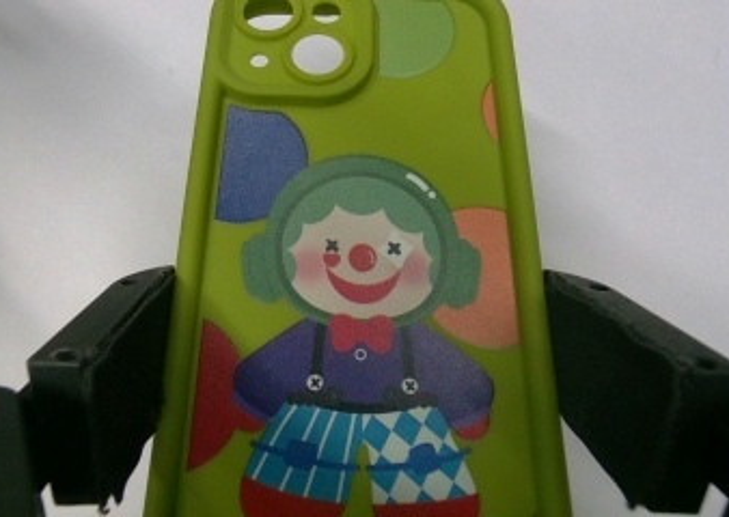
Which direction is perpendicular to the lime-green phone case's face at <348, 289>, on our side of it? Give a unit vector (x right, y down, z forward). x=0.12, y=-0.31, z=-0.94
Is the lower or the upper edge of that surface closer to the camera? Lower.
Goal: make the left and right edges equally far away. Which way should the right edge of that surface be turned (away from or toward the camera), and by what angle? Turn it toward the camera by 5 degrees.
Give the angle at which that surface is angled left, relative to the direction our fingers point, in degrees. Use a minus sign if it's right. 0
